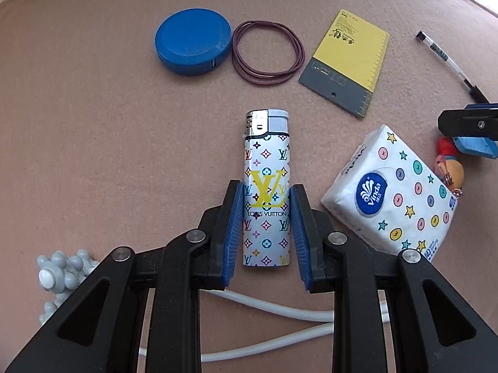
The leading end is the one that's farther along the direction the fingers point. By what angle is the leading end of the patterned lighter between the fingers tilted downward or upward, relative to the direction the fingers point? 57 deg upward
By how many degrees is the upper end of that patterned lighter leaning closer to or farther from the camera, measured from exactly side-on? 4 deg farther from the camera
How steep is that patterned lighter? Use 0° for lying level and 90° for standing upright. 3 deg
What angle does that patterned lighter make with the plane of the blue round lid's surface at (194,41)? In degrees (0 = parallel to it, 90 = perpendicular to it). 2 deg
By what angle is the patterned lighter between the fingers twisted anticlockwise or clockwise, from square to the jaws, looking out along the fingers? 1 deg anticlockwise
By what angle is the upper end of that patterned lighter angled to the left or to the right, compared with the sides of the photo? 1 deg to the left
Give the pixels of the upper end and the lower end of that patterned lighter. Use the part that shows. (265,109) and (267,266)
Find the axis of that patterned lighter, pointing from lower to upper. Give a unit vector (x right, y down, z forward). (0.00, -1.00, 0.07)
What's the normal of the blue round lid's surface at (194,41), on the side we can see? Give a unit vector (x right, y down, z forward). (0.09, -0.10, -0.99)
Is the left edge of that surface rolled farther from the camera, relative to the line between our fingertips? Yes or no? No
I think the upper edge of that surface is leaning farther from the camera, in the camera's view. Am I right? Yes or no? Yes
